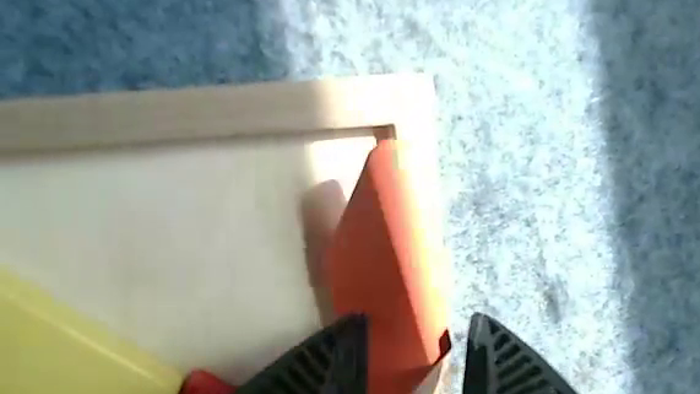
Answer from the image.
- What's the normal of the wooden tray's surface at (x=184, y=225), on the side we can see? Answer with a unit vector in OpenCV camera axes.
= [0.19, 0.15, -0.97]
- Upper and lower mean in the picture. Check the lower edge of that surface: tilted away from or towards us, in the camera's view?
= away from us
